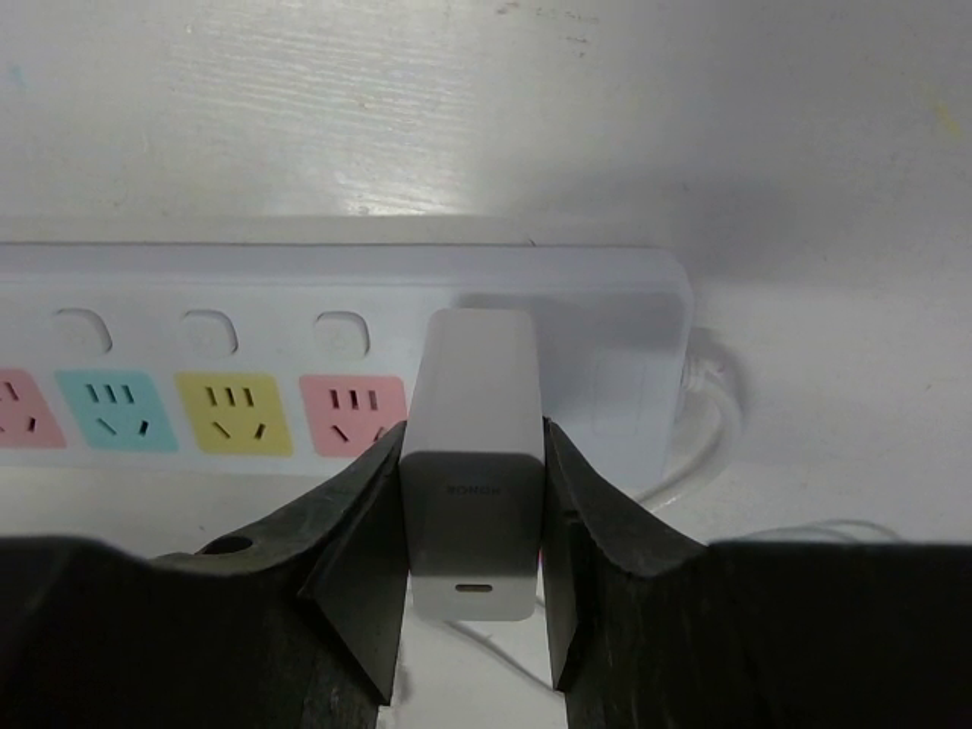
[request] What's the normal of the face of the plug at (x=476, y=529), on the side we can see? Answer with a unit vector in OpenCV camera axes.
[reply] (0.00, 0.50, -0.87)
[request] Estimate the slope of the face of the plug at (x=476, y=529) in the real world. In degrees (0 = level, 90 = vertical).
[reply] 5 degrees.
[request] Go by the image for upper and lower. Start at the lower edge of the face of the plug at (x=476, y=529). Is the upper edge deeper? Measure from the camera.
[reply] Nope.
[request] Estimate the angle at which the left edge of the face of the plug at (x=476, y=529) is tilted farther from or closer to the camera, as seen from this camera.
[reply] Farther from the camera by 1 degree.
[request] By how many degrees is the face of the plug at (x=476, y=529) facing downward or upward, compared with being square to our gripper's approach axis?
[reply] Upward by 21 degrees.
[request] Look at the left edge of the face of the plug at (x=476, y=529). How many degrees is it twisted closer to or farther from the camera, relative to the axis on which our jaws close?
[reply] Closer to the camera by 1 degree.
